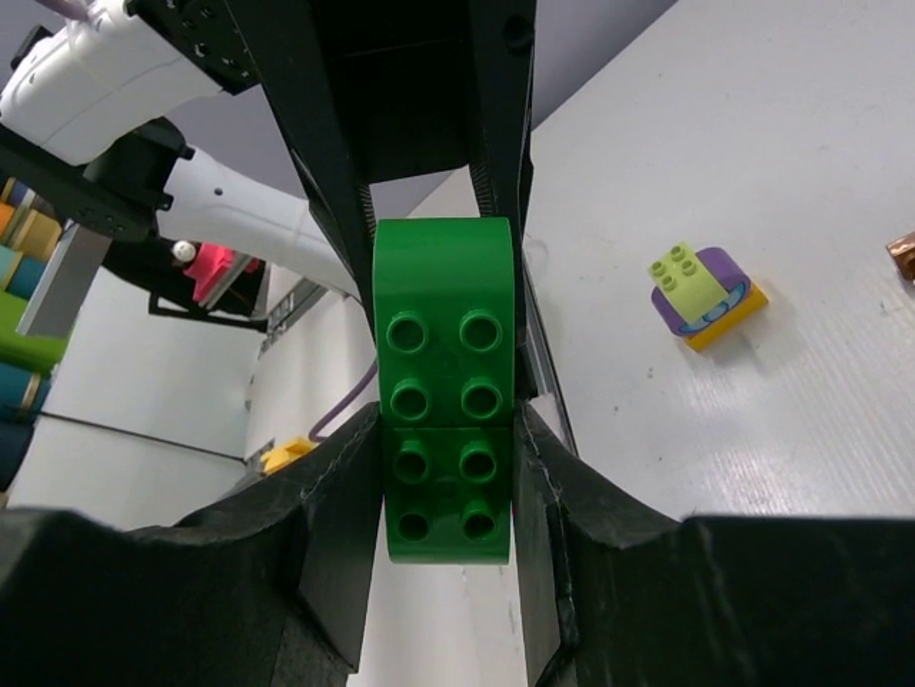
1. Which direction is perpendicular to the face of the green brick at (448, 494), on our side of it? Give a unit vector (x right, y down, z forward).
[0.00, 0.23, -0.97]
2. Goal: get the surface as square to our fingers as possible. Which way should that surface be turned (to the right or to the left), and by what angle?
turn it left by 2°
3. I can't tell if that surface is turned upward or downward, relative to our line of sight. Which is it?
down
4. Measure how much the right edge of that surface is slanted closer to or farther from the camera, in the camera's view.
closer by 1°
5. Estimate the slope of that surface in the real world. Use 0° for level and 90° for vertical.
60°
